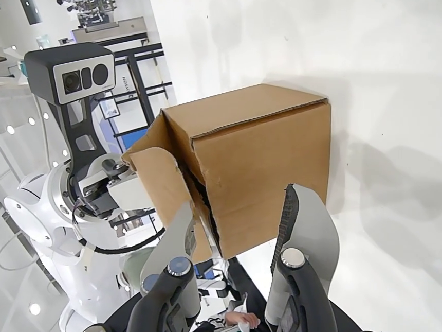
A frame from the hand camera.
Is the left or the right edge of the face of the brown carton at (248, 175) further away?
the right edge
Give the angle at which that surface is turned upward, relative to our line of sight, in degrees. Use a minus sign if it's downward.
-24
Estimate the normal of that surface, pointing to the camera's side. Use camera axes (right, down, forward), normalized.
x=0.29, y=0.35, z=-0.89
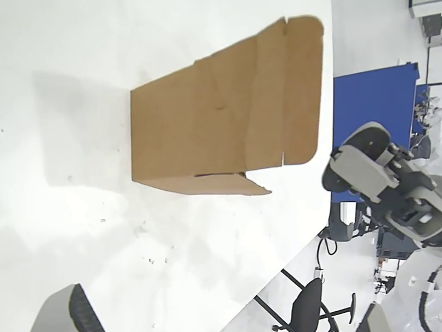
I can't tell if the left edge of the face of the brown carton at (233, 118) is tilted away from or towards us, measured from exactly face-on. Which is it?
away from us
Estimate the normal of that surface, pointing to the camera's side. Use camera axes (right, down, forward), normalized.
x=-0.59, y=-0.18, z=-0.79
